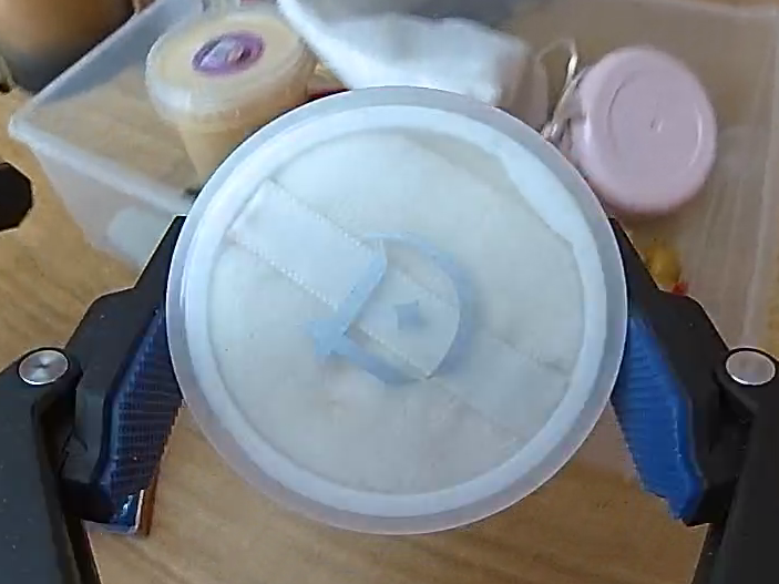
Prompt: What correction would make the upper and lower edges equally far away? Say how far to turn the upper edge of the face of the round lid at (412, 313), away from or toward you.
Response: turn it away from me by 8°

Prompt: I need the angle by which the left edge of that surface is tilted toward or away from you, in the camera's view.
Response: 0°

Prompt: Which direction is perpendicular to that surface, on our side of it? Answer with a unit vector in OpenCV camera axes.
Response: x=-0.04, y=0.10, z=-0.99

